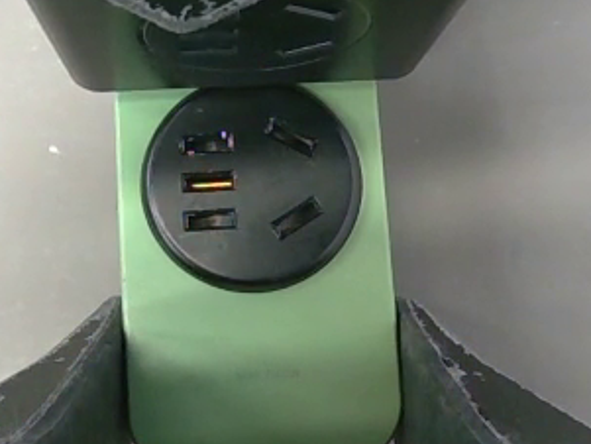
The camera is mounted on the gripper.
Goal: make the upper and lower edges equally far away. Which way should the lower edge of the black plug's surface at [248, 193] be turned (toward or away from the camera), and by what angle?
Turn it away from the camera by 9°.
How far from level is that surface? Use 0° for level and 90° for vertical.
3°.
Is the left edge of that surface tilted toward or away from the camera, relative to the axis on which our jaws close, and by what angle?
Toward the camera by 2°.
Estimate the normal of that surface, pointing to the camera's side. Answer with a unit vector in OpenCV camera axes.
[0.05, -0.11, -0.99]
